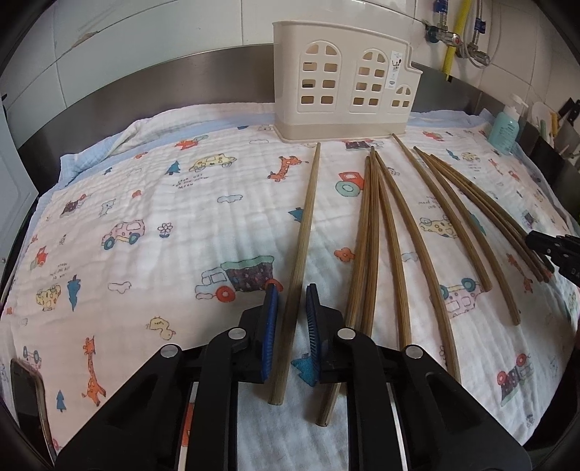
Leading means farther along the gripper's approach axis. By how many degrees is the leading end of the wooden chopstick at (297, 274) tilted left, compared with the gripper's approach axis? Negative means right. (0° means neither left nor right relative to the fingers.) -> -12
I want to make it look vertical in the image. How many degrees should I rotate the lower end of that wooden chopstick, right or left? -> turn it right by 10 deg
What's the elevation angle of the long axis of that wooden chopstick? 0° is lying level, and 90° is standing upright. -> 1 deg
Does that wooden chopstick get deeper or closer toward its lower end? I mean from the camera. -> closer
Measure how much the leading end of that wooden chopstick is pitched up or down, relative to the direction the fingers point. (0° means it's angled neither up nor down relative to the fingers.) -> up by 37 deg
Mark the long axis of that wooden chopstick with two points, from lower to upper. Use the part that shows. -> (274, 404) and (318, 142)
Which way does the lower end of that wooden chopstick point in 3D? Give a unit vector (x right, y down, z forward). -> (-0.17, 0.78, -0.60)
